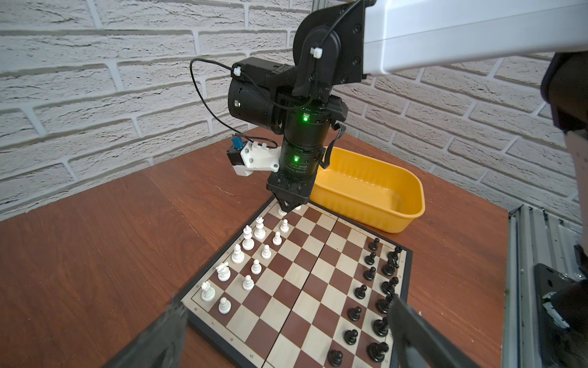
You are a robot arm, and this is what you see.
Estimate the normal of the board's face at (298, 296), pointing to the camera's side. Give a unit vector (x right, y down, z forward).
x=0.13, y=-0.76, z=-0.64
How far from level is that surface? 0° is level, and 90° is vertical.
0 deg
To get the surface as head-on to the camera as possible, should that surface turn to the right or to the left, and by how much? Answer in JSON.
{"turn": "left", "degrees": 9}
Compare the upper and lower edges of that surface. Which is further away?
the upper edge
